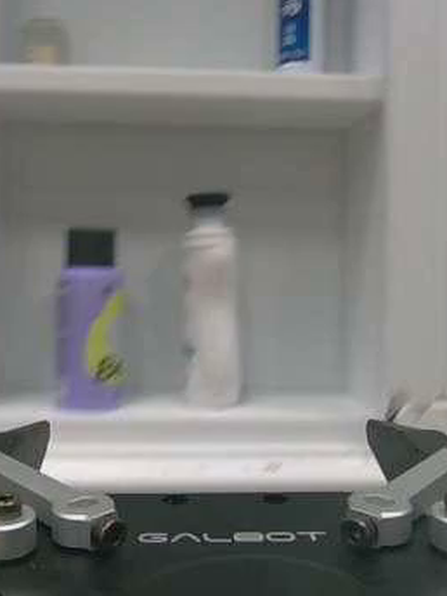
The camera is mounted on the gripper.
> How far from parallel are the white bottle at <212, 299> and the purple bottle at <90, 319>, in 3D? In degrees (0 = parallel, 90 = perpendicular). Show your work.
Ends: lower <215, 406>; upper <209, 193>
Axis, upper to lower (right, down, forward): [0.03, 1.00, -0.01]
Other ends: upper <93, 230>; lower <88, 409>
Other axis, lower to upper: [0.00, -1.00, 0.08]
Result: 4 degrees
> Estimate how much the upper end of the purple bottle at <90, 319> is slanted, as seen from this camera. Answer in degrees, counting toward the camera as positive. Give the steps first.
Ends: upper <93, 230>; lower <88, 409>
Axis, lower to upper (right, down, forward): [0.00, -1.00, 0.08]
Result: -3
